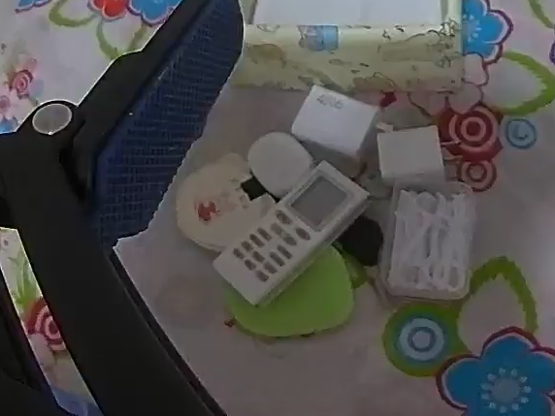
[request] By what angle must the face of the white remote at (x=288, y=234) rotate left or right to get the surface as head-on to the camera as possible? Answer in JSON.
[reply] {"turn": "right", "degrees": 17}
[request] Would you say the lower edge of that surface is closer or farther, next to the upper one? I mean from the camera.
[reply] Closer
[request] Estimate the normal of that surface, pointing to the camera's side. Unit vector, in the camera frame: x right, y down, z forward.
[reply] [-0.28, -0.40, -0.87]
